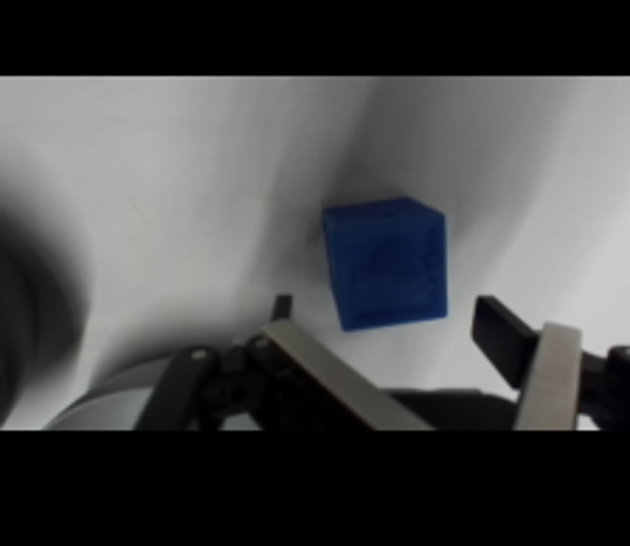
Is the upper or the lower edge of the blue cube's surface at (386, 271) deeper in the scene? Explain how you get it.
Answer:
Normal (right, down, forward): [0.03, 0.34, -0.94]
Result: the lower edge
